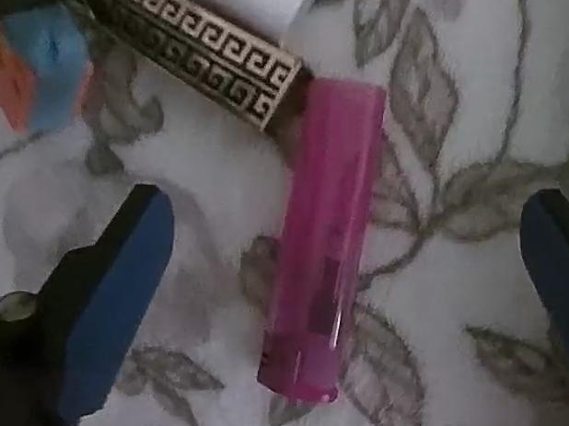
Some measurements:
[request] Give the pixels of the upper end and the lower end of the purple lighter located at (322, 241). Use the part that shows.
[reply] (354, 81) and (289, 399)
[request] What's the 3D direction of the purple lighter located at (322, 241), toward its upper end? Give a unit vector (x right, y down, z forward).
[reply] x=0.21, y=-0.98, z=-0.01
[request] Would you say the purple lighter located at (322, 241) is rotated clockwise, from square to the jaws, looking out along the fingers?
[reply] yep
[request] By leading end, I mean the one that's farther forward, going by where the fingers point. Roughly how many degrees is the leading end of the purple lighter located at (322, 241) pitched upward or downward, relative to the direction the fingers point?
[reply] up by 57°
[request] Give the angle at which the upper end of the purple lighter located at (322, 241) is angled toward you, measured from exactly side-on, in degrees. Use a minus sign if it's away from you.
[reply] 3
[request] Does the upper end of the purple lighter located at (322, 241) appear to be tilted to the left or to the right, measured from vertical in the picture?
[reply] right
